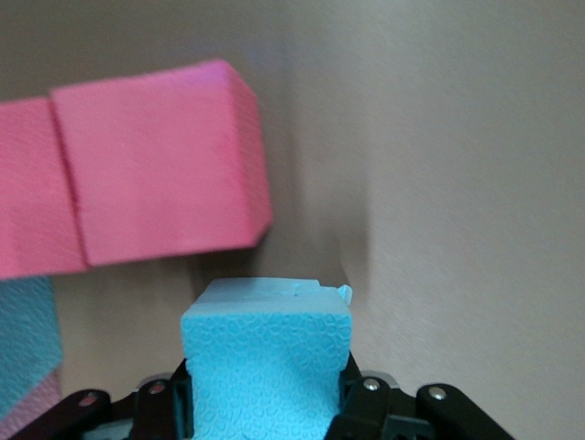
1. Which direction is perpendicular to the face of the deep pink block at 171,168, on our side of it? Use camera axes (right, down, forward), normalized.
[-0.04, 0.11, -0.99]
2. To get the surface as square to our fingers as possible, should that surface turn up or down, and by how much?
0°.
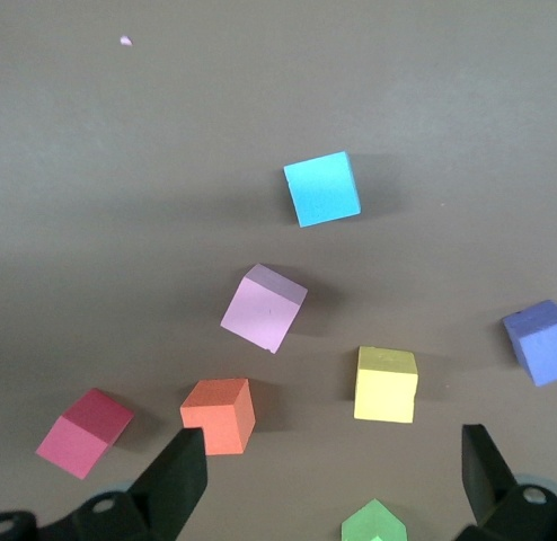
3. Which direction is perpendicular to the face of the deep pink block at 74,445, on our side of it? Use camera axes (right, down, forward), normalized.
[-0.18, 0.26, -0.95]
